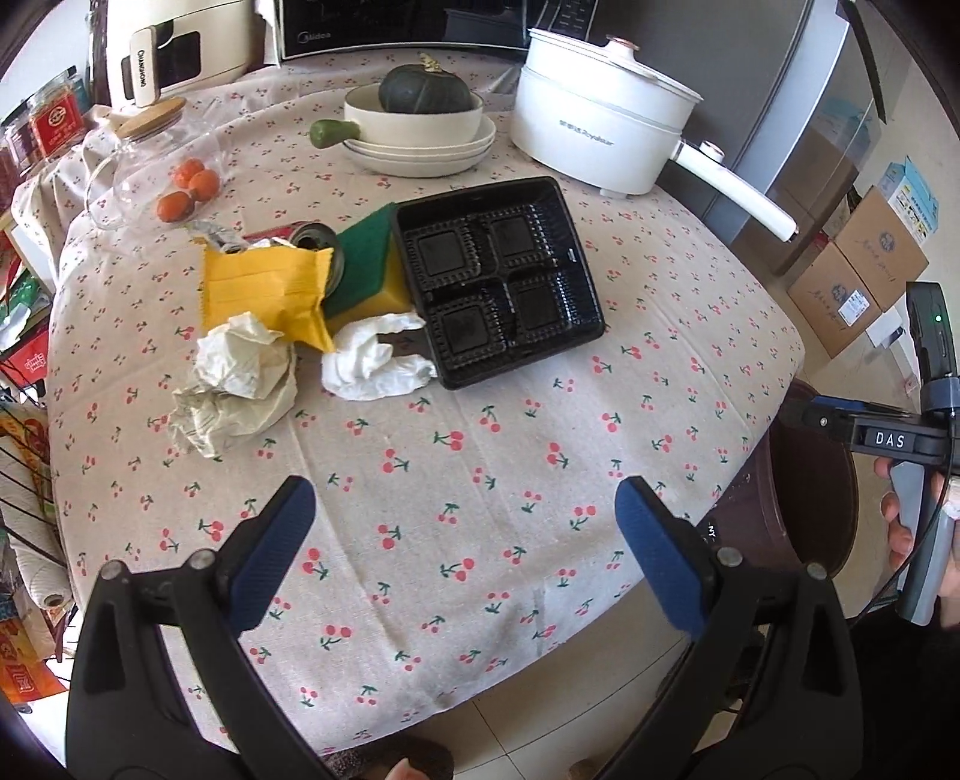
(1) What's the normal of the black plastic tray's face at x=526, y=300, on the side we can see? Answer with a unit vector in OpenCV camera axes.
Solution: (0.28, 0.05, -0.96)
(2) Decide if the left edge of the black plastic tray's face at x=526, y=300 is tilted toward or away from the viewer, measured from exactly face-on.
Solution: toward
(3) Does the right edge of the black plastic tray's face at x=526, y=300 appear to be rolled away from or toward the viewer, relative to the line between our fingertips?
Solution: away
